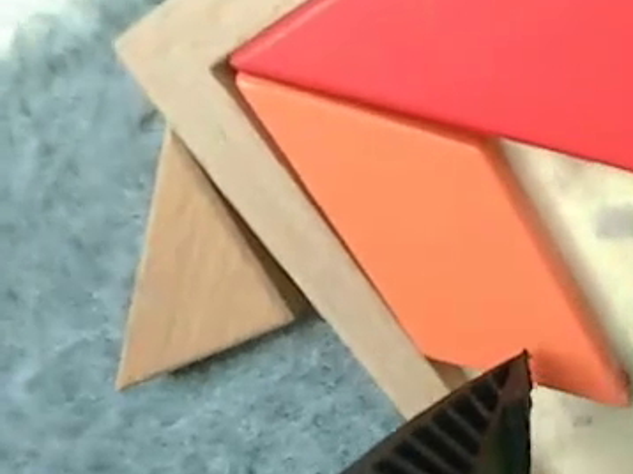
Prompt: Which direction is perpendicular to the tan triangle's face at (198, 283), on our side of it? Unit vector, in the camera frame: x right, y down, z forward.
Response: (-0.33, 0.36, -0.87)

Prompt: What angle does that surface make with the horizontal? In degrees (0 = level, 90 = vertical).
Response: 3°.

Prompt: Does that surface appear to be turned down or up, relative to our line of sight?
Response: Down.

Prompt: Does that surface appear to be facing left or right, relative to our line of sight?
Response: Left.

